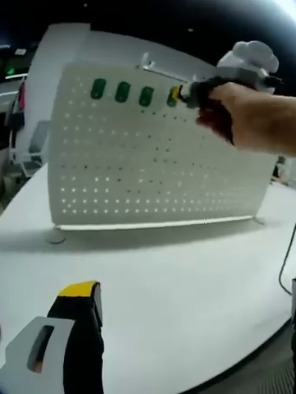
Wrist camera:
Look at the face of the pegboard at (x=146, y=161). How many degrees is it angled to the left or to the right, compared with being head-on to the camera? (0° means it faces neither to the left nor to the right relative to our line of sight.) 16° right.
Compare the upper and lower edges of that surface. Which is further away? Lower.
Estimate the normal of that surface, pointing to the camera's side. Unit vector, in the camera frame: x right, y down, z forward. x=0.28, y=0.40, z=-0.87
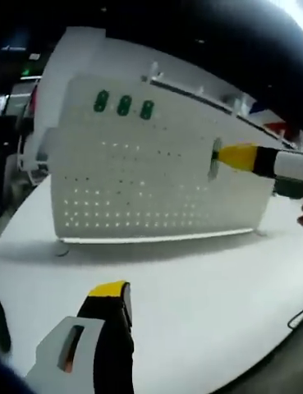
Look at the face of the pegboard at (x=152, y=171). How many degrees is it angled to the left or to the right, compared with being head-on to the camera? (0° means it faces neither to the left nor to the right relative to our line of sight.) 16° right.
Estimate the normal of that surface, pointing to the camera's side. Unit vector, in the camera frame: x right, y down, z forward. x=0.27, y=0.34, z=-0.90
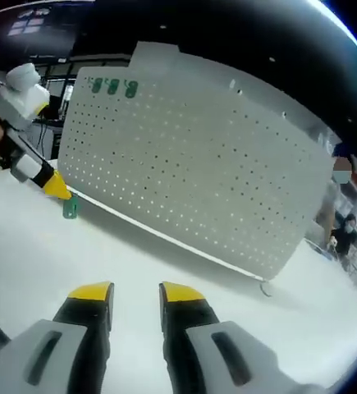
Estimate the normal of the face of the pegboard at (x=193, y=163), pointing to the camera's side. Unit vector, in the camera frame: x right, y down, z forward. x=-0.17, y=0.27, z=-0.95
